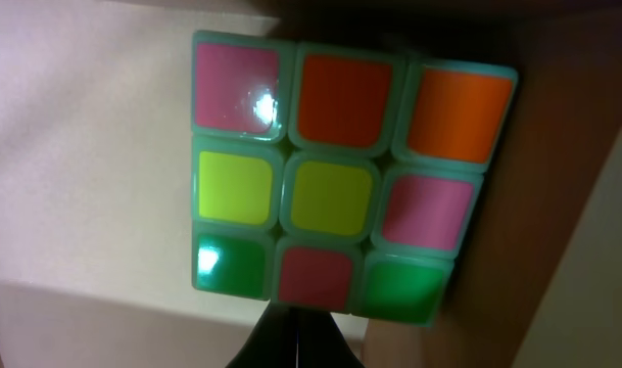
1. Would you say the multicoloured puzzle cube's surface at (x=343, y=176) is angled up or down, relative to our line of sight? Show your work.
Normal (right, down, forward): (-0.05, 0.34, -0.94)
Result: Down
